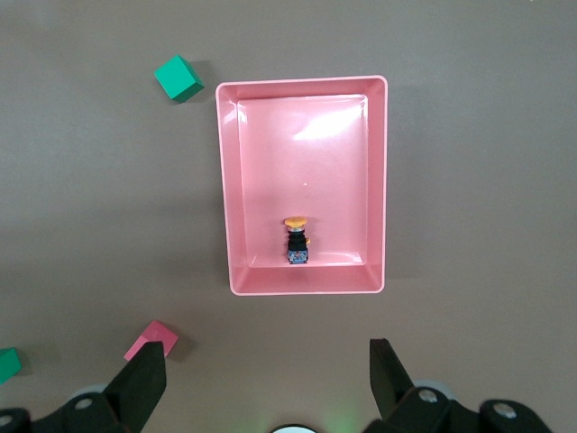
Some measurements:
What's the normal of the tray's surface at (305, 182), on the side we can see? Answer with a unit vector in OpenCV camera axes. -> [-0.07, 0.21, -0.97]
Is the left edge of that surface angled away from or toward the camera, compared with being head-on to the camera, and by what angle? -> 1° away
